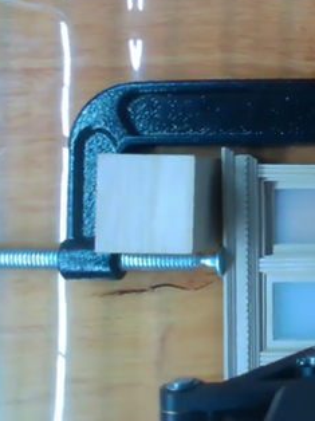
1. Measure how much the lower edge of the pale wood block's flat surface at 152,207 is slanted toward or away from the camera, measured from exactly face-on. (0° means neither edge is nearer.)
Away by 3°
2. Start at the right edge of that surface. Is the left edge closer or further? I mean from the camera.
Further
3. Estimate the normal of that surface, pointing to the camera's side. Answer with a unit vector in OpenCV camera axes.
[-0.36, 0.06, -0.93]
